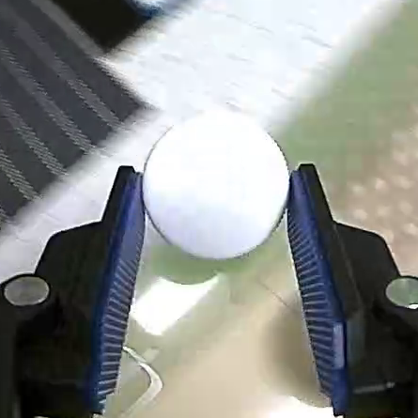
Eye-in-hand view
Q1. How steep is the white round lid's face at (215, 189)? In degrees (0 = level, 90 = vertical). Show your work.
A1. Normal (right, down, forward): [-0.08, 0.12, -0.99]
Up: [-0.03, -0.30, -0.95]
Result: 25 deg

